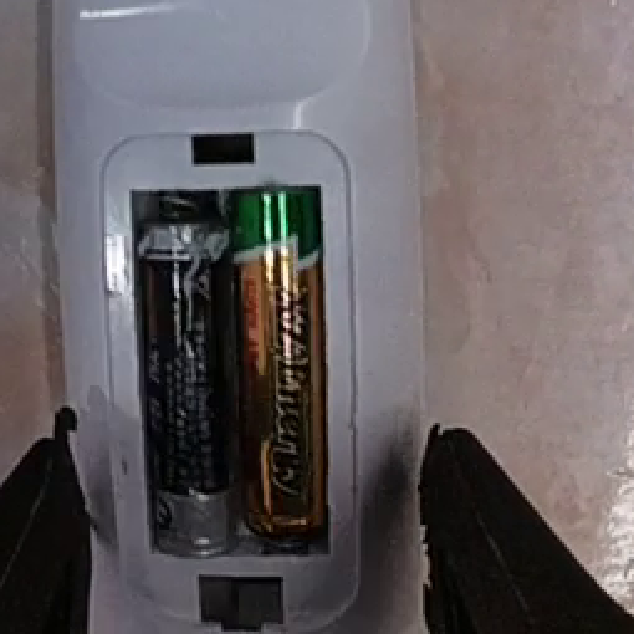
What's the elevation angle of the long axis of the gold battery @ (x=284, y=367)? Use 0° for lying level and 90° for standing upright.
0 degrees
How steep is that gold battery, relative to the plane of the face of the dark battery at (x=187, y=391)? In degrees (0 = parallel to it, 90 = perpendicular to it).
0 degrees
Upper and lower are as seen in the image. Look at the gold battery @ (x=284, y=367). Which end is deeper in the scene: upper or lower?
The lower end
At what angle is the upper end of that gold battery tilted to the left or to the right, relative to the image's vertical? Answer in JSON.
{"direction": "left", "degrees": 1}
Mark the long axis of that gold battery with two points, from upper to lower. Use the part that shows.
(x=281, y=191) and (x=287, y=543)
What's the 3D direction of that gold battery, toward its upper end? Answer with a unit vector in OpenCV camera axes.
x=-0.02, y=-0.98, z=-0.22
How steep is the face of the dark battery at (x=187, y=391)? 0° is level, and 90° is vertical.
2 degrees
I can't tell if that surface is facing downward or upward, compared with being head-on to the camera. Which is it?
Down
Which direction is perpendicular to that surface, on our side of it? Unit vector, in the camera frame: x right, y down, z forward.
x=-0.07, y=0.22, z=-0.97
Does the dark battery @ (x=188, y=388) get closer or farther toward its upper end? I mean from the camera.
Closer
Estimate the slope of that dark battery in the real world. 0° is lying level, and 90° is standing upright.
0 degrees
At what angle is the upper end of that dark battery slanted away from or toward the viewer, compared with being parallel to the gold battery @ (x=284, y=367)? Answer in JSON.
{"direction": "none", "degrees": 0}
